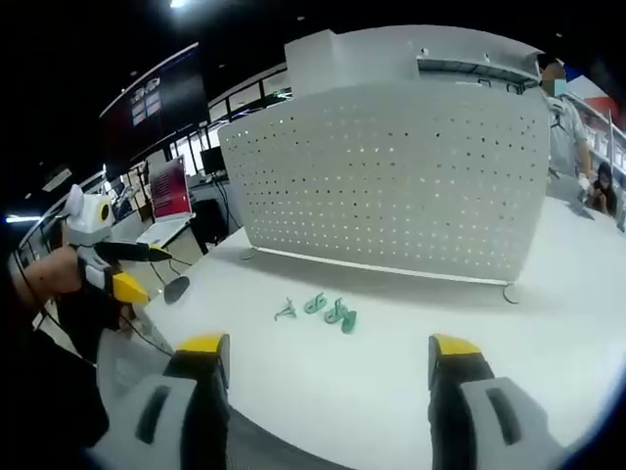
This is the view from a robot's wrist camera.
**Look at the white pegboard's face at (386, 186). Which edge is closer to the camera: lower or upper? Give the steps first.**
Normal (right, down, forward): (-0.47, 0.50, -0.73)
Result: Upper.

